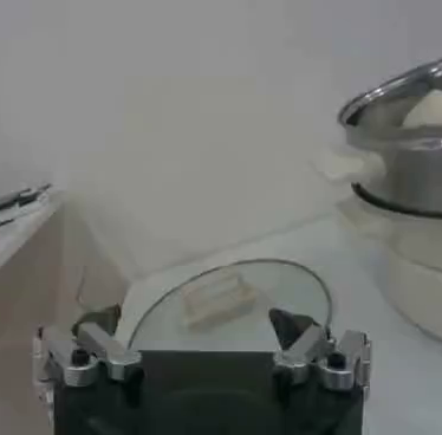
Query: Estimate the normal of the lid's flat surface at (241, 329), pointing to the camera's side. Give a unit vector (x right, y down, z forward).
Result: [-0.34, -0.86, -0.37]
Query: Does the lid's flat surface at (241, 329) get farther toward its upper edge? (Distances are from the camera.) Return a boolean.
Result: True
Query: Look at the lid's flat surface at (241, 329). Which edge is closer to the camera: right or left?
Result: The right edge
